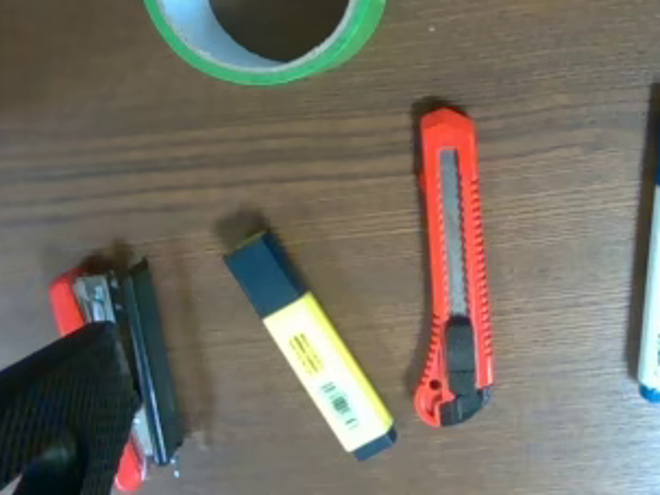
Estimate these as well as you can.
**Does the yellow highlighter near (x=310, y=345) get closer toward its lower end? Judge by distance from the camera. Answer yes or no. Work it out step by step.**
Ends: lower (x=382, y=453); upper (x=241, y=242)
Axis, upper to lower (right, down, forward): [0.54, 0.82, 0.20]
Result: No

